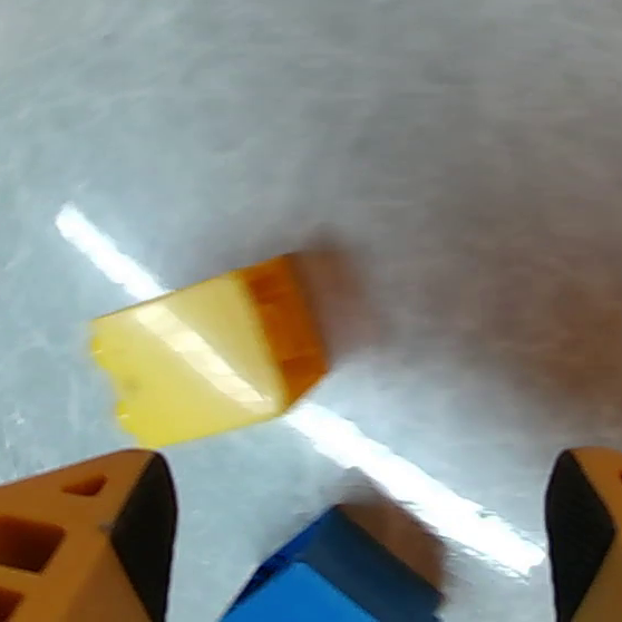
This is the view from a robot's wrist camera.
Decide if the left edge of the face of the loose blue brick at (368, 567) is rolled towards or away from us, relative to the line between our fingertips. towards
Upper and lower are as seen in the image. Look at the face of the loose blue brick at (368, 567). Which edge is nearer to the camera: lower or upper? lower
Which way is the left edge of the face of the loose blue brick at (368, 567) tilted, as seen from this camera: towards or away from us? towards
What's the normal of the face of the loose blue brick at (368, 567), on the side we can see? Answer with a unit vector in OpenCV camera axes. x=0.65, y=-0.69, z=-0.32
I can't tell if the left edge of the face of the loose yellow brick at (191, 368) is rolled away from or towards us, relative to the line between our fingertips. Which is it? away
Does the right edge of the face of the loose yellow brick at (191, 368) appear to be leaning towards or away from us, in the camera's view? towards
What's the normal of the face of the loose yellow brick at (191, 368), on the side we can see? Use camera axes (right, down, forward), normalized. x=-0.26, y=0.12, z=-0.96
